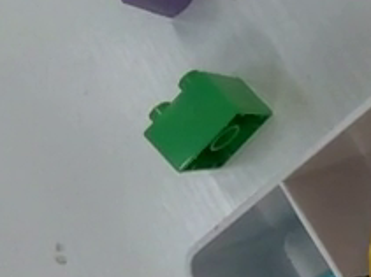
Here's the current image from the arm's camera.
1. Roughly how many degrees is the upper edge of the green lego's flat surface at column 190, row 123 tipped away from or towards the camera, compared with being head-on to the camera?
0°.
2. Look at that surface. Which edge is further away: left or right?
The left edge.
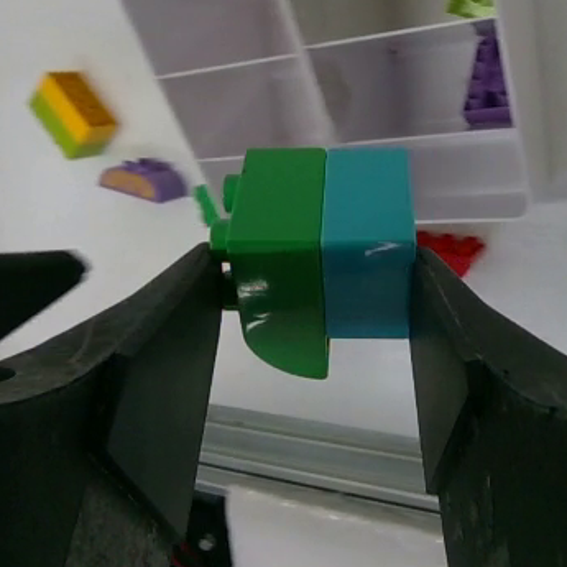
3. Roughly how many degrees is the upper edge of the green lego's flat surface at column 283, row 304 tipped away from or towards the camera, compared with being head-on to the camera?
46° towards the camera.
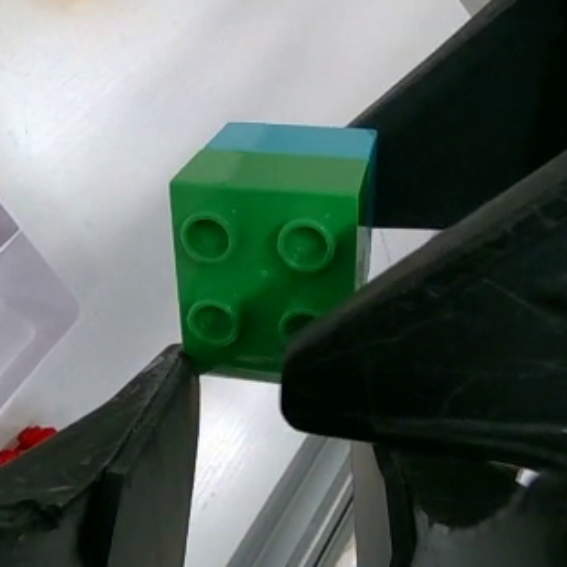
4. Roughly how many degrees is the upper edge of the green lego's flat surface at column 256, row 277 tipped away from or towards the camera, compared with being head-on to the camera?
29° towards the camera.
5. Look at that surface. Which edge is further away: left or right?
The left edge.
